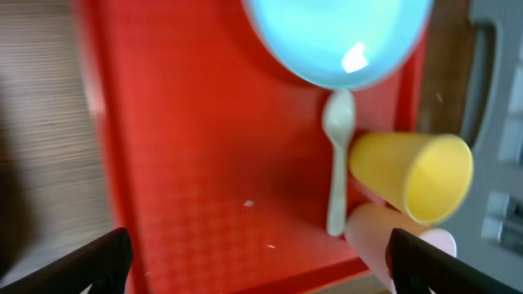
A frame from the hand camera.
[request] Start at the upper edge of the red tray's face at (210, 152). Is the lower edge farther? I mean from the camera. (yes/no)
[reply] yes
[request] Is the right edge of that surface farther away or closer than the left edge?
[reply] farther away
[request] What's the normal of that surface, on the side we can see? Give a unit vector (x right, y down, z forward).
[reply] x=0.33, y=0.22, z=-0.92
